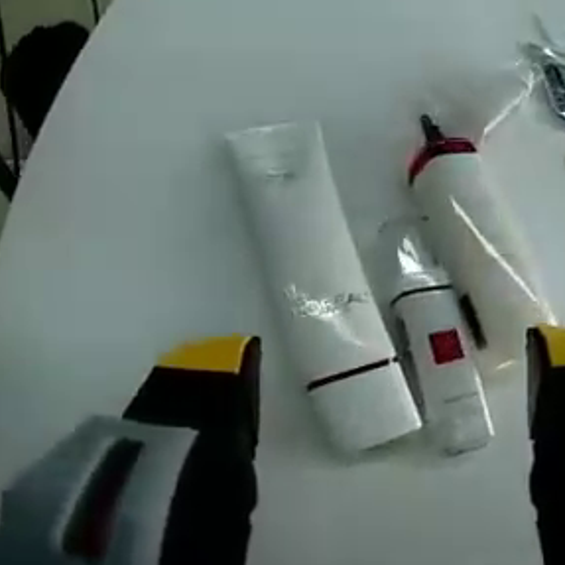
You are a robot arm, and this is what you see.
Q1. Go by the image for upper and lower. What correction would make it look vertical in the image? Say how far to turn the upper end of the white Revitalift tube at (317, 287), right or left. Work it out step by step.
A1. Ends: upper (271, 123); lower (377, 444)
Result: Turn it right by 18 degrees

